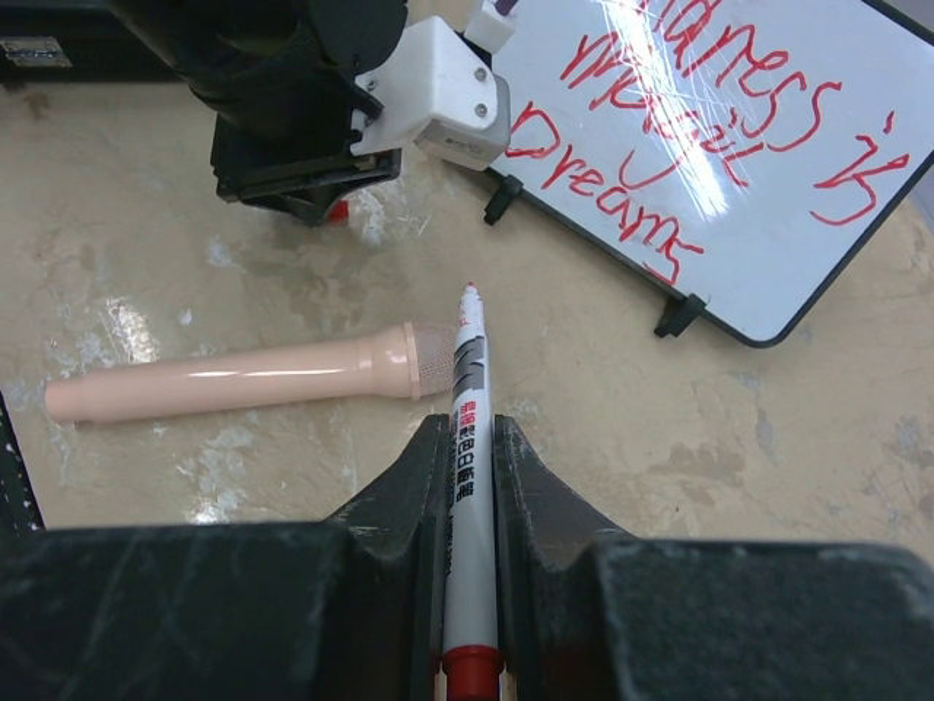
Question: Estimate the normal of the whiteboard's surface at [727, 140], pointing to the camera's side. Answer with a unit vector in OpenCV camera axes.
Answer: x=-0.21, y=0.23, z=-0.95

